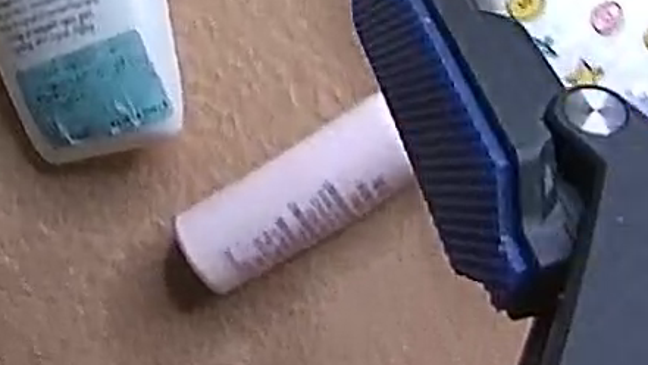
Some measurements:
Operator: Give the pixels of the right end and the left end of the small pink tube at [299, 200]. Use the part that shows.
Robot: [405, 129] and [189, 265]
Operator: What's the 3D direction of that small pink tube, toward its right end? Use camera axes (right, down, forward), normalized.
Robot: x=0.83, y=-0.55, z=-0.06
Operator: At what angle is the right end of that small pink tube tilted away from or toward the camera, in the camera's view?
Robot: Toward the camera by 6 degrees
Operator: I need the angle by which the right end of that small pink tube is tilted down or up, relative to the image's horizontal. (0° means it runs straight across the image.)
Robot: Up by 32 degrees
